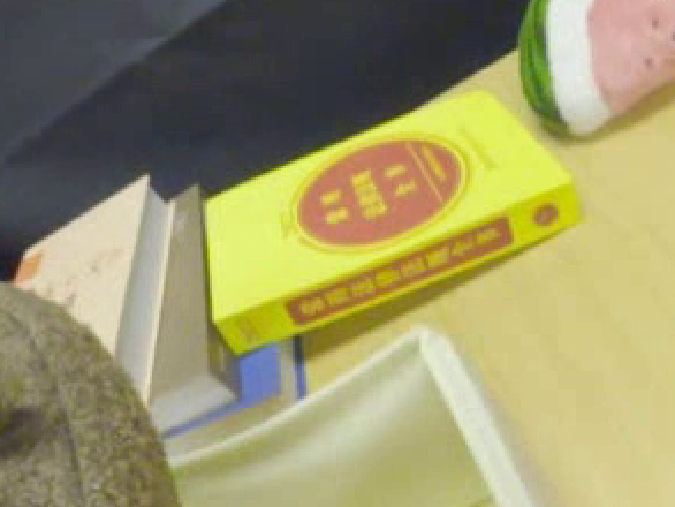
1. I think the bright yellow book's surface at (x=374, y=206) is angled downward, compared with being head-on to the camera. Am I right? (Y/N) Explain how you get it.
Normal (right, down, forward): [-0.33, -0.70, -0.63]
Result: N
